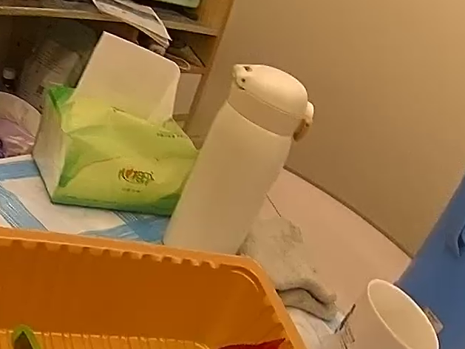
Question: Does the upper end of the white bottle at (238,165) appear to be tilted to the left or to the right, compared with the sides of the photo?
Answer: To the right.

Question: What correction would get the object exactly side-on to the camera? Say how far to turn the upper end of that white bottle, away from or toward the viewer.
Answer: Turn it 21 degrees away from the viewer.

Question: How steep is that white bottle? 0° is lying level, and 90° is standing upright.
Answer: 90 degrees.

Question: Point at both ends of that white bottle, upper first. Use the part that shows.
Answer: (279,69) and (192,260)

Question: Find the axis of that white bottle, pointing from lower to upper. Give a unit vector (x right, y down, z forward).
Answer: x=0.42, y=-0.83, z=-0.36

